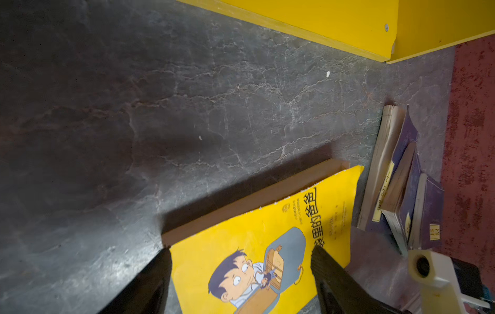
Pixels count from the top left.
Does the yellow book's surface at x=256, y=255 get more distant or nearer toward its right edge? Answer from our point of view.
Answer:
More distant
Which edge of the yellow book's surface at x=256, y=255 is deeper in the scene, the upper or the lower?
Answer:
Lower
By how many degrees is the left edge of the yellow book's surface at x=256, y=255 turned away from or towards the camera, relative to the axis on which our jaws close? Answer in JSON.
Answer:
{"direction": "towards", "degrees": 28}
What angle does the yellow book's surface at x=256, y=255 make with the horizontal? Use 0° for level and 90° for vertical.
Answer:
4 degrees
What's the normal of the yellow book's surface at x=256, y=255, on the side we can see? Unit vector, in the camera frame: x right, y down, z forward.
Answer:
[0.51, 0.16, -0.85]
